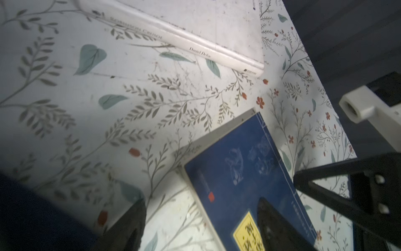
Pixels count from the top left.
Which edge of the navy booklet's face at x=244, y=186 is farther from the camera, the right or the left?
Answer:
Right
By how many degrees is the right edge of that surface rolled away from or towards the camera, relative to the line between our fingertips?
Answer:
27° away
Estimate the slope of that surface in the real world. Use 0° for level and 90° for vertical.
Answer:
2°
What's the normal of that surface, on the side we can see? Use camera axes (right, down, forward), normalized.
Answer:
(0.46, -0.21, -0.87)
